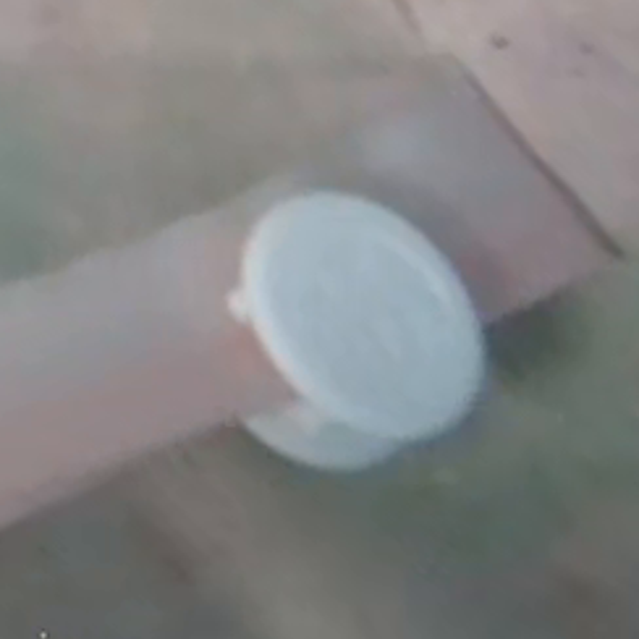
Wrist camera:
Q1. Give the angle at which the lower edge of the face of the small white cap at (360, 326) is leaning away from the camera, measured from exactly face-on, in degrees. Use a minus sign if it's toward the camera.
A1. -5

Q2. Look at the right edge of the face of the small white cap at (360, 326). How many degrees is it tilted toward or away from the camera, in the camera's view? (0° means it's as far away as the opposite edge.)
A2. Away by 29°

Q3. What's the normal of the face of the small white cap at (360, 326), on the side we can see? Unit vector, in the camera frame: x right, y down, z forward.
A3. (0.47, -0.07, -0.88)

